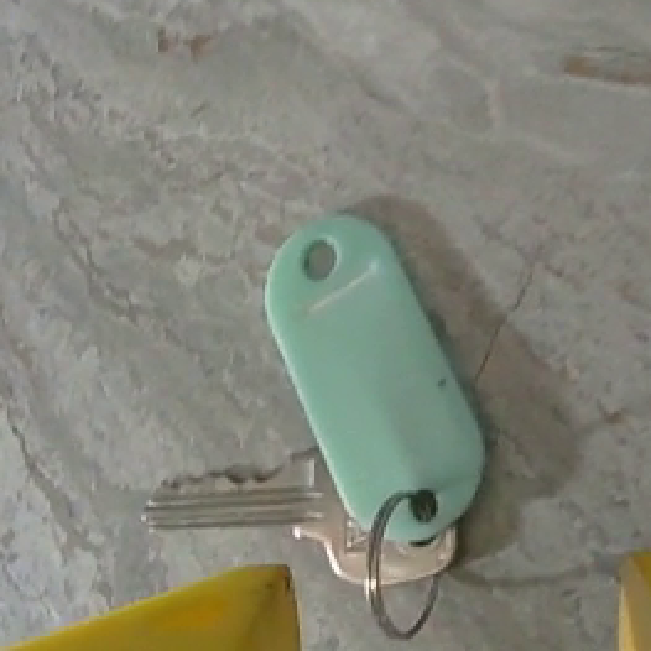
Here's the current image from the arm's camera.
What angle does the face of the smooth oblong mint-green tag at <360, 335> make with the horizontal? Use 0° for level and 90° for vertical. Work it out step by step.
Normal (right, down, forward): x=-0.51, y=-0.15, z=-0.85
Up: x=-0.52, y=-0.09, z=-0.85
Result: 3 degrees
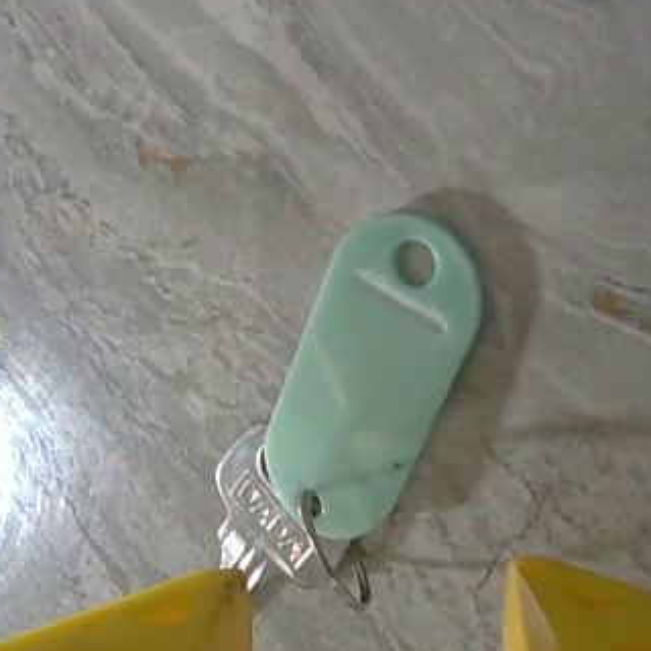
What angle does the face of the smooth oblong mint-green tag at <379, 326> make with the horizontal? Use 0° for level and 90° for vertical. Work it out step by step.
Normal (right, down, forward): x=-0.48, y=0.17, z=-0.86
Up: x=-0.55, y=0.23, z=-0.80
Result: 6 degrees
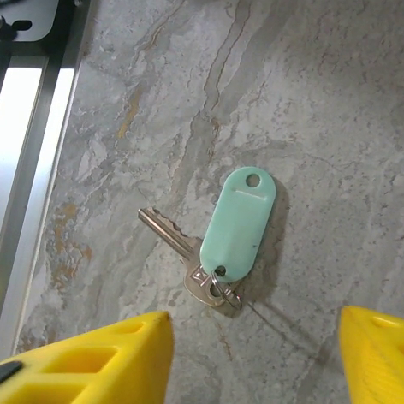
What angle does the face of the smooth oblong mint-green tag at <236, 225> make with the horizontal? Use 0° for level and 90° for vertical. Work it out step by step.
Normal (right, down, forward): x=-0.16, y=-0.30, z=-0.94
Up: x=-0.26, y=-0.23, z=-0.94
Result: 7 degrees
